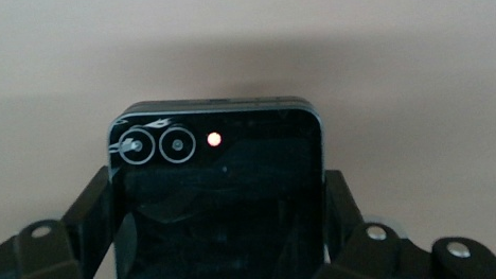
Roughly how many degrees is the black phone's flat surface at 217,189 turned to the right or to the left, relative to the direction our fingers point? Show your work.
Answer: Normal (right, down, forward): x=0.06, y=0.30, z=-0.95
Fingers: x=0.00, y=-0.34, z=0.94
Result: To the right by 3 deg
